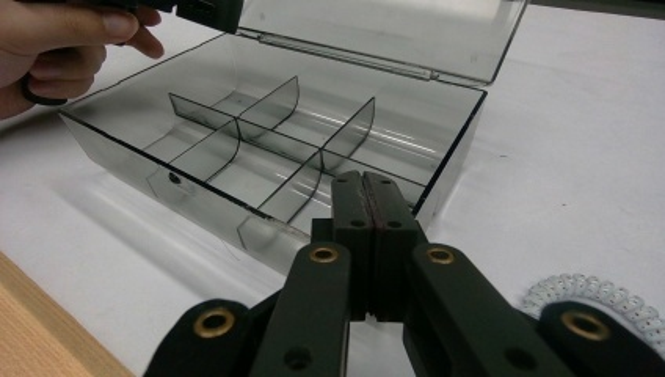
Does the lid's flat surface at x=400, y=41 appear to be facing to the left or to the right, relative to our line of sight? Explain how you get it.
Normal (right, down, forward): x=-0.39, y=-0.10, z=-0.92
Result: left
